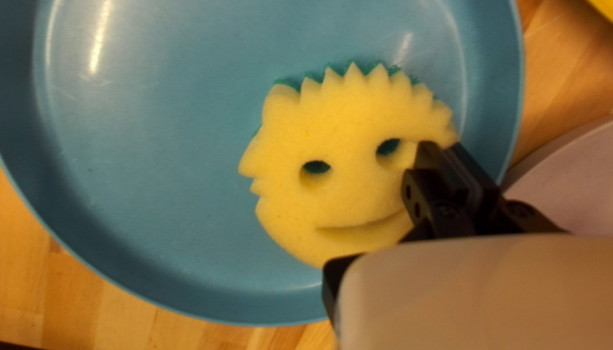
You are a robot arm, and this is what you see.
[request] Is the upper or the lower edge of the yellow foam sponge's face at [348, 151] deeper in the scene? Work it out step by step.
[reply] Normal (right, down, forward): (0.00, 0.41, -0.91)
Result: Lower.
